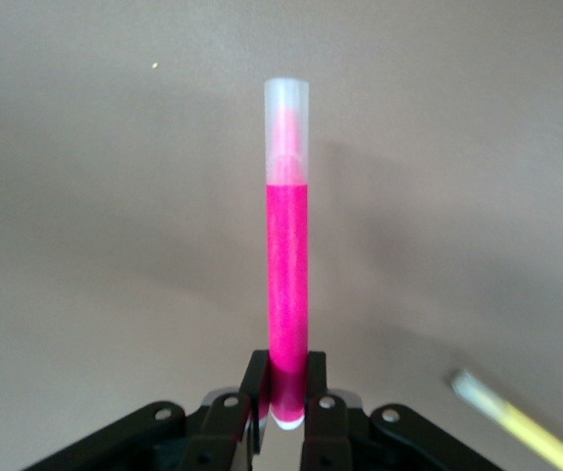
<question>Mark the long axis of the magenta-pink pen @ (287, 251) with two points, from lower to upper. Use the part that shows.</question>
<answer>(288, 429) and (287, 78)</answer>
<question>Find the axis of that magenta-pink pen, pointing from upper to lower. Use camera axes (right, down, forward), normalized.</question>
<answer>[0.01, 0.99, 0.16]</answer>
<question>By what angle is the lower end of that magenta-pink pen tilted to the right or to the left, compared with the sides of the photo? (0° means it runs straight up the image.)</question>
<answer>0°</answer>
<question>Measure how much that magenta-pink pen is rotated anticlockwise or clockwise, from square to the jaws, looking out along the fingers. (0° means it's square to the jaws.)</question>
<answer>1° clockwise</answer>
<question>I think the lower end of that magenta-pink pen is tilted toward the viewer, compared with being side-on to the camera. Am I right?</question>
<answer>No</answer>
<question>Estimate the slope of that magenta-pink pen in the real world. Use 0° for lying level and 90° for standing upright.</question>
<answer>4°</answer>
